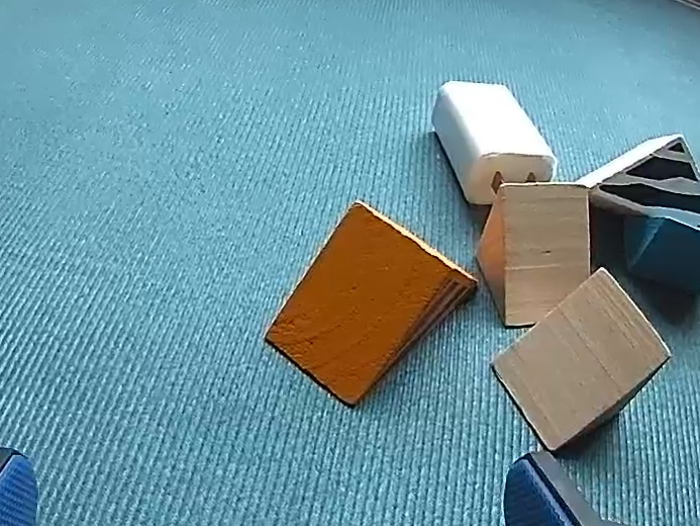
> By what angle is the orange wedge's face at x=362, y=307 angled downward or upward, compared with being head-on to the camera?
1 degree upward.
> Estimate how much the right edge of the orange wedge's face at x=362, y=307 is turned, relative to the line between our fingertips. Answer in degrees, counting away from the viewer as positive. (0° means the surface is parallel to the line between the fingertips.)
-25
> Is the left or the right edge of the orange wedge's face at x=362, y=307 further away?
The left edge.
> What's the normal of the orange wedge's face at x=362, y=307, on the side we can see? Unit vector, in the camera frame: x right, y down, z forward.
x=-0.29, y=-0.08, z=-0.95
